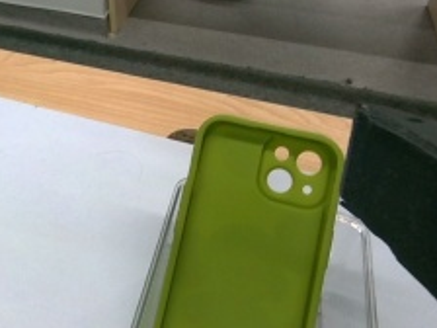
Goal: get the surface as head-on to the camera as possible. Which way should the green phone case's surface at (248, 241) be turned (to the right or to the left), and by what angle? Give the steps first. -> Normal (right, down, forward): [0.02, -0.05, -1.00]
Result: turn it left by 5 degrees
